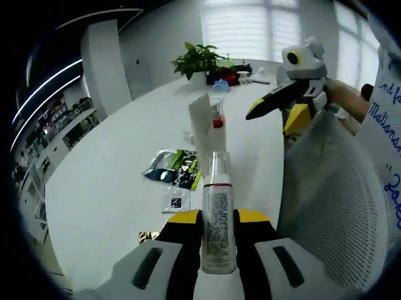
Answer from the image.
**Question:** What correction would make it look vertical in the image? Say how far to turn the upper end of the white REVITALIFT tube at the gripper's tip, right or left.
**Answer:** turn it 1° right

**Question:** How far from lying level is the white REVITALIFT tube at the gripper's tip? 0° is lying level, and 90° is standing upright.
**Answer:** 11°

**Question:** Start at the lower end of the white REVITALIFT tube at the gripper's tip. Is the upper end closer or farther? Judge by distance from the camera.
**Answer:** farther

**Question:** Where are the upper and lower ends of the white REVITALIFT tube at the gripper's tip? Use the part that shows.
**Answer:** (217, 152) and (219, 273)

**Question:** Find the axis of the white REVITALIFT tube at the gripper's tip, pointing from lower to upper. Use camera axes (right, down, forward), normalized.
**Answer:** (0.06, -0.79, 0.61)

